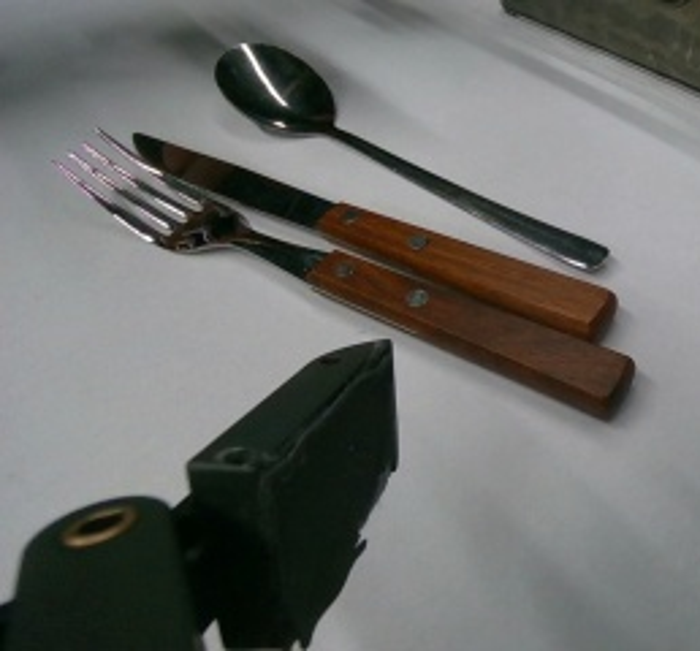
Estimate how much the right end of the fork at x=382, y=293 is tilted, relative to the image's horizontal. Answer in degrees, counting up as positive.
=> -21
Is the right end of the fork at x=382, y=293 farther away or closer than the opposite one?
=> closer
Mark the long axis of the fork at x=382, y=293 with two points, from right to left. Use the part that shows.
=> x=627, y=390 and x=54, y=164
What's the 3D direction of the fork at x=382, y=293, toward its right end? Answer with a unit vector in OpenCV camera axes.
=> x=0.69, y=0.32, z=-0.65
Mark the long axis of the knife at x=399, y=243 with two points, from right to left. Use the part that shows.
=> x=609, y=322 and x=132, y=143
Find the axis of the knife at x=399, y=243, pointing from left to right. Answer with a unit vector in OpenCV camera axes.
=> x=0.68, y=0.34, z=-0.65
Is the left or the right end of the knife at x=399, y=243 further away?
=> left
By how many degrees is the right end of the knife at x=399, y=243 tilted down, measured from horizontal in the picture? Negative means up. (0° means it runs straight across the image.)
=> 21
